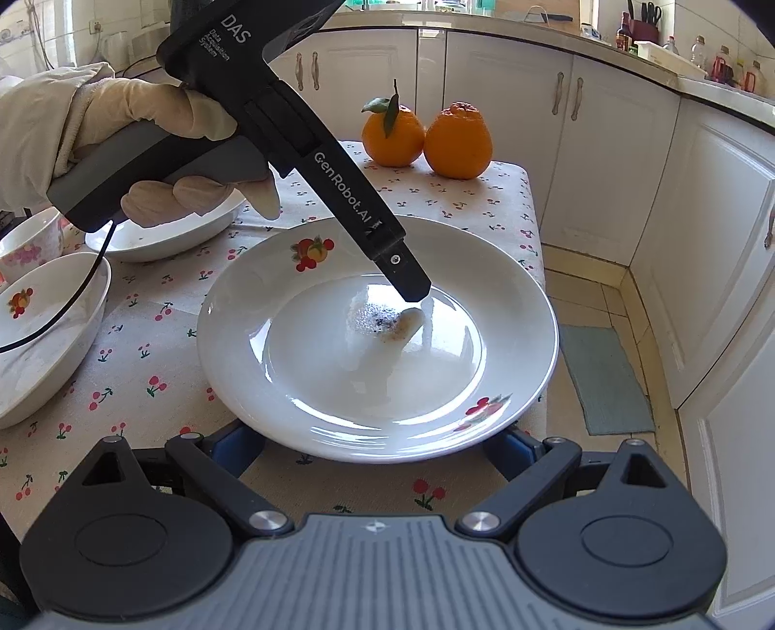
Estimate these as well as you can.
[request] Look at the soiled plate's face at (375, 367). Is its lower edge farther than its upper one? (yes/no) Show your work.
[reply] Normal (right, down, forward): x=0.04, y=-0.73, z=-0.68
Result: No.
